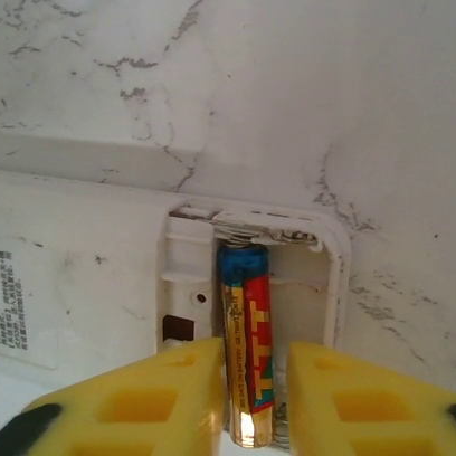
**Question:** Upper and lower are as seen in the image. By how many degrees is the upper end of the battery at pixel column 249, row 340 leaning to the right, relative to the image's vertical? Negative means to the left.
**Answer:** -3

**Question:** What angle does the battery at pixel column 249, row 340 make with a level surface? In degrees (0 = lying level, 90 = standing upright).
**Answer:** 2°.

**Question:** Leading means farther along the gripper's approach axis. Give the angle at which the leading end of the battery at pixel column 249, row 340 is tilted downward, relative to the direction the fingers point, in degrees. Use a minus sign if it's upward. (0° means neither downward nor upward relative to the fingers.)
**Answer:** -74

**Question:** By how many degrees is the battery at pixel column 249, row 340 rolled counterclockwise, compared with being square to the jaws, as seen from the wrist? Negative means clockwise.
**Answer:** 3

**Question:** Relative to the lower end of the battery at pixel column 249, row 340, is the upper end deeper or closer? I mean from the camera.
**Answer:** Closer.

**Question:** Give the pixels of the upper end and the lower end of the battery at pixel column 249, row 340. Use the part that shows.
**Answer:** column 244, row 245 and column 254, row 447

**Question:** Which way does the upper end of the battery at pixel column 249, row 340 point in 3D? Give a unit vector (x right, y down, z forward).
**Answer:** (-0.05, -0.97, -0.23)

